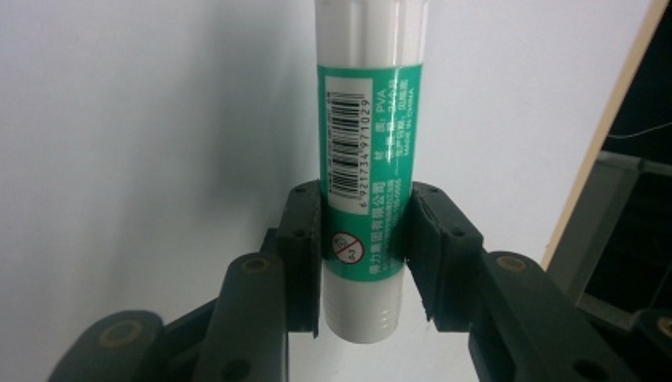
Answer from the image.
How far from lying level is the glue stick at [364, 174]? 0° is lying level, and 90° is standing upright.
1 degree
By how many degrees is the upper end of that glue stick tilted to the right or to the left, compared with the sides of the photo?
3 degrees right
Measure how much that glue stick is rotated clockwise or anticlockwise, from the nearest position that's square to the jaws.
1 degree clockwise
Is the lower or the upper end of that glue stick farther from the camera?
lower
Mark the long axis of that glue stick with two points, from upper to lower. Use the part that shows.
[372, 0] and [356, 341]
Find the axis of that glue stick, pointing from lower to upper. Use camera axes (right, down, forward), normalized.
x=0.02, y=-0.94, z=-0.33
